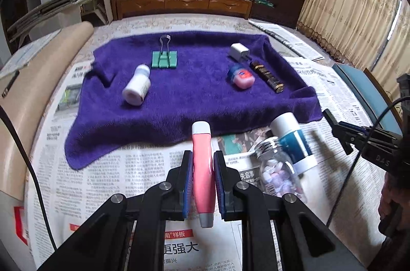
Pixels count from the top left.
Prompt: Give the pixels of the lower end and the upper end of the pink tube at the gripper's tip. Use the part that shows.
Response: column 207, row 227 and column 202, row 121

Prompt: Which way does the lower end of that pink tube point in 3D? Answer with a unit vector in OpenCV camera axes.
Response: x=0.05, y=0.90, z=-0.44

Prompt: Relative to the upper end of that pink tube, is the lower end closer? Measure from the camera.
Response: Yes

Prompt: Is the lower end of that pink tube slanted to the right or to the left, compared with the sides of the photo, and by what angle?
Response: 3° to the right

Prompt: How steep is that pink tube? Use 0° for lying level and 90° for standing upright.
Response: 5°

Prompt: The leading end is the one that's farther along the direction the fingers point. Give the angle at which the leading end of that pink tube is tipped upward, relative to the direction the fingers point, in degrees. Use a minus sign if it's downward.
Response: 42

